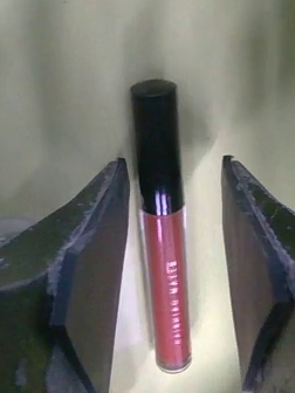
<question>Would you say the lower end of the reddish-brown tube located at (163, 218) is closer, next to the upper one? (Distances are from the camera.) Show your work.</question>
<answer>Ends: lower (173, 372); upper (154, 79)
Axis, upper to lower (right, down, forward): x=0.07, y=0.85, z=0.52
Result: No.</answer>
